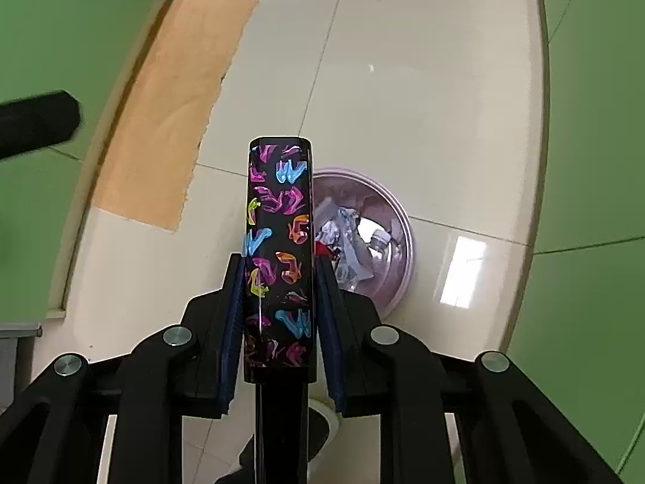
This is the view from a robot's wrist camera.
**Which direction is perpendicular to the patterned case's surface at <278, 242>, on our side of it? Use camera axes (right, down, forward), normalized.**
x=0.10, y=-0.19, z=-0.98

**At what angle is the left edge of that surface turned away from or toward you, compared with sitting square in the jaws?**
Away by 1°

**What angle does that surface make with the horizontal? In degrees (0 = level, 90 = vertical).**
18°

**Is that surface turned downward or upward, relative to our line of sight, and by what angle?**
Up by 11°

